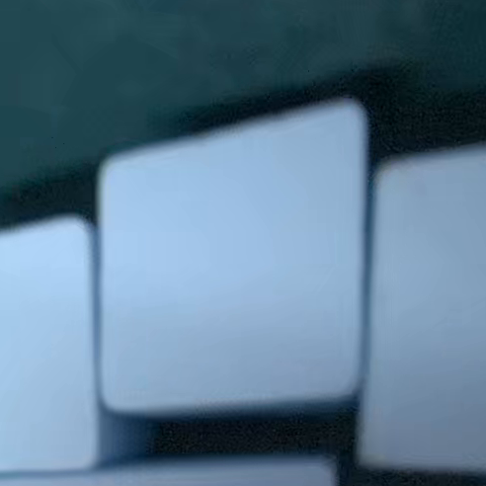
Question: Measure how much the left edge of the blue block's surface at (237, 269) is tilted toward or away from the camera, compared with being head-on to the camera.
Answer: 9 deg away

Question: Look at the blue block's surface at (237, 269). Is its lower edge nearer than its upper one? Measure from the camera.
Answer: yes

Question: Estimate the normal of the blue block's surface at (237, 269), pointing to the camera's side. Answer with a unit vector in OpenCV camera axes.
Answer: (-0.14, -0.23, -0.96)

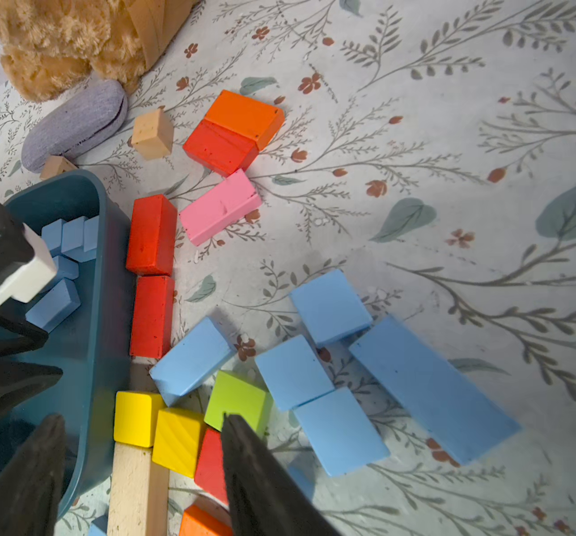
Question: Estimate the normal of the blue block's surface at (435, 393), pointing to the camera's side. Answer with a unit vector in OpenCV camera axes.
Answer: (-0.10, -0.30, -0.95)

